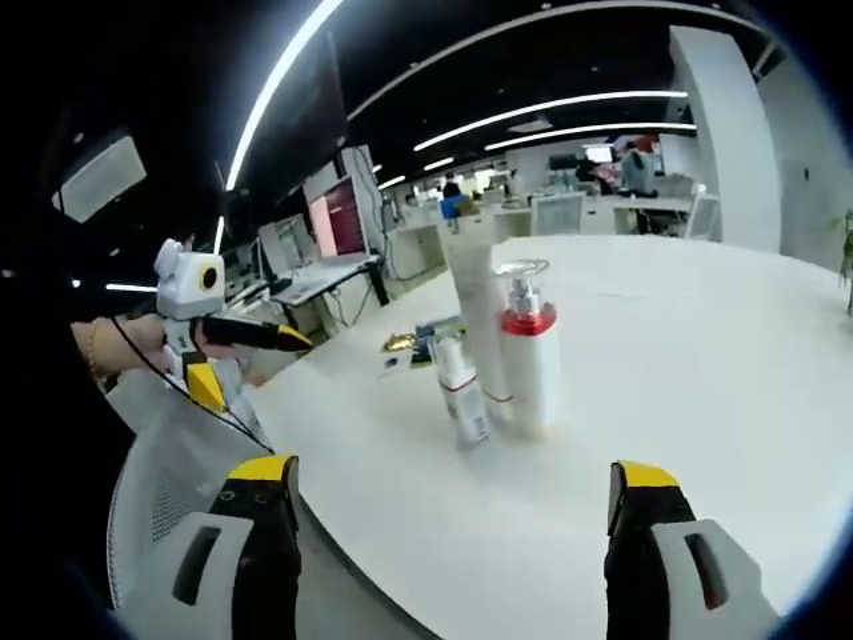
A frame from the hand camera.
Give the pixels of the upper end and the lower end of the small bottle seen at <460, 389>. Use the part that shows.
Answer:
<442, 334> and <478, 443>
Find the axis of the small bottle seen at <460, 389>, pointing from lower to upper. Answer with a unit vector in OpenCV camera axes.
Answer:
[-0.31, -0.90, -0.29]
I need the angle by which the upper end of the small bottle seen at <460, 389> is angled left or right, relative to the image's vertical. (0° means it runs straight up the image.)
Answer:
left by 18°
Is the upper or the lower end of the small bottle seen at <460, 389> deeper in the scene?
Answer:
lower
